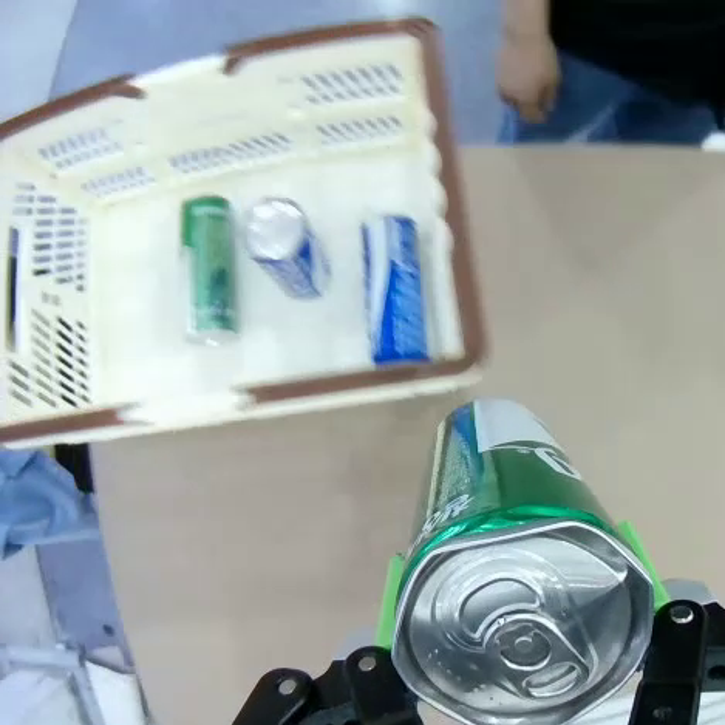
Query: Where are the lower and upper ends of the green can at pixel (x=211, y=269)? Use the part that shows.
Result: (x=217, y=344) and (x=208, y=195)
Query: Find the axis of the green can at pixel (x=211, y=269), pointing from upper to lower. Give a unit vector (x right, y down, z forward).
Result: [0.14, 0.99, -0.07]
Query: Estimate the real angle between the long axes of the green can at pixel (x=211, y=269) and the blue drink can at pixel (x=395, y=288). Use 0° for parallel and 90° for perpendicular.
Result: 2°
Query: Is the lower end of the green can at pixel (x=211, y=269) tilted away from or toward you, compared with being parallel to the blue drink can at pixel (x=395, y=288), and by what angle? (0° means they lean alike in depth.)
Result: toward by 2°
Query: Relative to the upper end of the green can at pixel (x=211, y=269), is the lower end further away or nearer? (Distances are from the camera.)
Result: nearer
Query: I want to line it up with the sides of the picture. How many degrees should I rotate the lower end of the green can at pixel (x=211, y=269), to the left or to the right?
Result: turn it left by 4°
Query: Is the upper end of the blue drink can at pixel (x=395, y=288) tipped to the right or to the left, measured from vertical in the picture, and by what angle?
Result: left by 5°
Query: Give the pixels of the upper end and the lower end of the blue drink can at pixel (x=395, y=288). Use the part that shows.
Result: (x=388, y=215) and (x=402, y=361)
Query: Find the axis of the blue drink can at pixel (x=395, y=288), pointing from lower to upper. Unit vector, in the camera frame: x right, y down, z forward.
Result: [-0.11, -0.99, 0.04]
